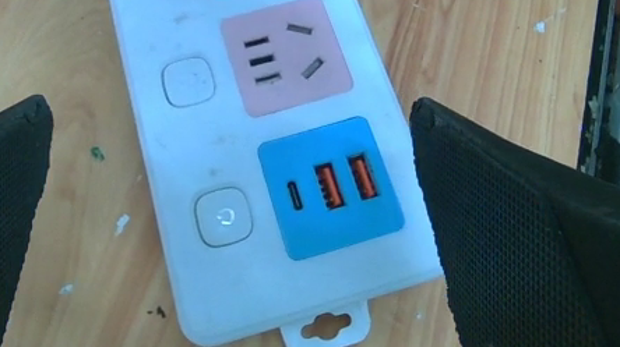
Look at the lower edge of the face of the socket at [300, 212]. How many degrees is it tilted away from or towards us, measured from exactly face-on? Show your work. Normal (right, down, forward): [0.08, -0.18, -0.98]
Result: Towards us by 7 degrees.
